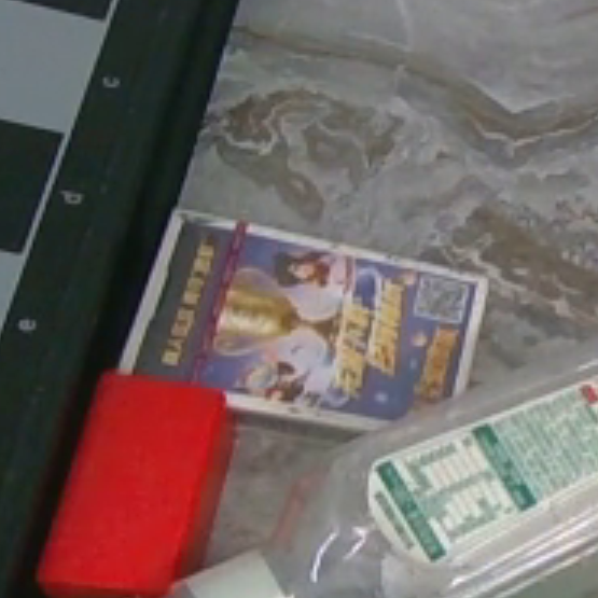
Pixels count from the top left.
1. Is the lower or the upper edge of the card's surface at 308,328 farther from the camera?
upper
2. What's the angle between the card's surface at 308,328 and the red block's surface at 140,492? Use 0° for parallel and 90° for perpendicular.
0°
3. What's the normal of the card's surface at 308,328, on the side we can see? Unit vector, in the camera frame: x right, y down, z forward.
x=-0.03, y=-0.48, z=-0.87
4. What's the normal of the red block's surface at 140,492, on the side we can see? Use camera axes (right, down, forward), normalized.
x=-0.02, y=-0.49, z=-0.87
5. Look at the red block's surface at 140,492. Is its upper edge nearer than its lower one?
no
